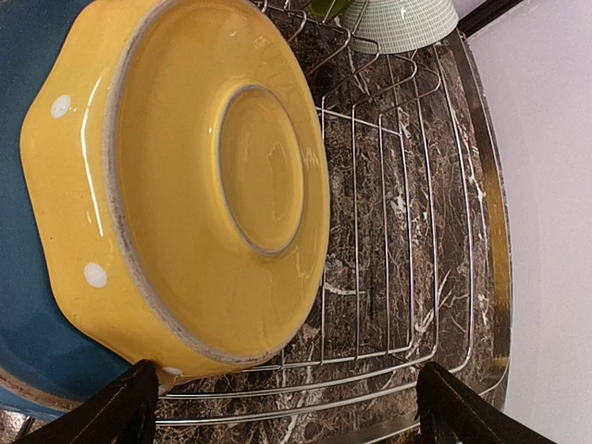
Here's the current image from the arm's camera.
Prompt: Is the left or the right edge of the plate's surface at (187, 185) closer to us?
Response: The left edge.

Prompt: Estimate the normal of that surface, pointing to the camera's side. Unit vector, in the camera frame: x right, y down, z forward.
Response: x=0.91, y=-0.06, z=-0.41

